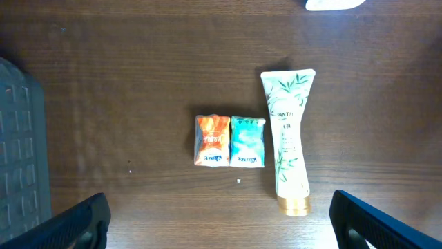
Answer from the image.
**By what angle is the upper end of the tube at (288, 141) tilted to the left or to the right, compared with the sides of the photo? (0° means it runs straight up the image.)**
left by 4 deg

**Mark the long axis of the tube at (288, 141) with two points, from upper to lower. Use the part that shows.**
(283, 69) and (293, 216)

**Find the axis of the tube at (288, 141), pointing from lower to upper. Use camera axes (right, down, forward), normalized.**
[-0.07, -1.00, 0.02]

